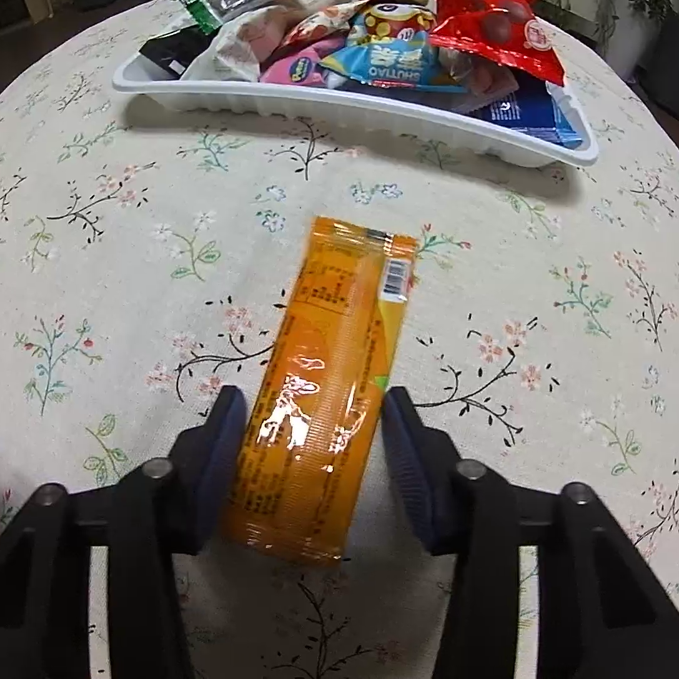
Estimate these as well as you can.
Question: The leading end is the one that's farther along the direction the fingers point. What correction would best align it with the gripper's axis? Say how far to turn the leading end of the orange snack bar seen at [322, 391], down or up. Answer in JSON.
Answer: {"turn": "down", "degrees": 48}

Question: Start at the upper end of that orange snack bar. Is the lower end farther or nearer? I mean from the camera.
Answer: nearer

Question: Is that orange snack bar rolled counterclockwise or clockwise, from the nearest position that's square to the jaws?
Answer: clockwise

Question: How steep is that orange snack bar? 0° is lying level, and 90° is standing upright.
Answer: 0°

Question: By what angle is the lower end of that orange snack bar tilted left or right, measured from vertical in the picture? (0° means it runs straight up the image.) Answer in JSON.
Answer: {"direction": "left", "degrees": 18}

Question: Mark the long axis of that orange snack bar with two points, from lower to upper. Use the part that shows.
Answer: [268, 553] and [372, 226]

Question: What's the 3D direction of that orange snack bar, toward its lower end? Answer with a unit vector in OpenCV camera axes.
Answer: (-0.27, 0.89, -0.36)

